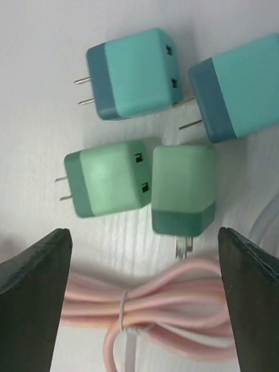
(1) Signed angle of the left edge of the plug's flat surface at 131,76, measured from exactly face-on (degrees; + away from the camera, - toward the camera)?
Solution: 21
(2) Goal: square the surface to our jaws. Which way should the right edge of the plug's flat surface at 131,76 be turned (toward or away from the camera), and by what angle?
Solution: turn it away from the camera by 18°
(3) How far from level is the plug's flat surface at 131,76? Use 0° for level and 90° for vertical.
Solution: 5°
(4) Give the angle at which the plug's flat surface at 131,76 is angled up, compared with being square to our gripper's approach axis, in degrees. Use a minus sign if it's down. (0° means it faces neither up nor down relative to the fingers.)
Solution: 42
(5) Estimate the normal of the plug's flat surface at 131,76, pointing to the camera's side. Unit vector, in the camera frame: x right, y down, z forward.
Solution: [-0.34, 0.12, -0.93]
